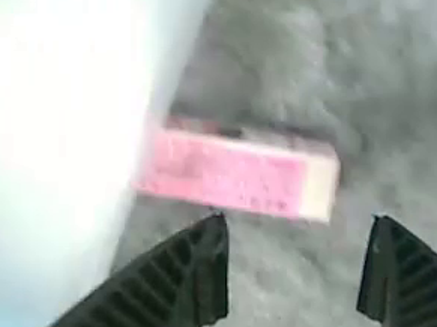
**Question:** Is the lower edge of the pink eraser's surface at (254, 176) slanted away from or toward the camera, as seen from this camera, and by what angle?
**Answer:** 25 deg away from the camera

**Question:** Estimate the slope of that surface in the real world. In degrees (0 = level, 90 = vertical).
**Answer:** 3 deg

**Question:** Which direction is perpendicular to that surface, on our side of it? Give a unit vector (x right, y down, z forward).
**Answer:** (-0.08, 0.40, -0.91)

